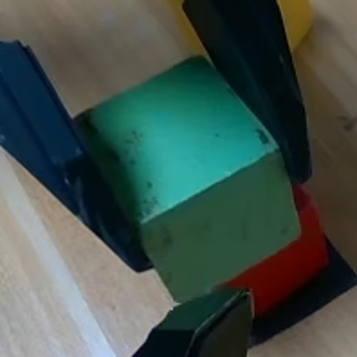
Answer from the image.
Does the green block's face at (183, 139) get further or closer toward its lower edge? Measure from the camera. Closer.
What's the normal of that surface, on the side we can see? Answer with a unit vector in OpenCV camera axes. [-0.23, -0.62, -0.75]
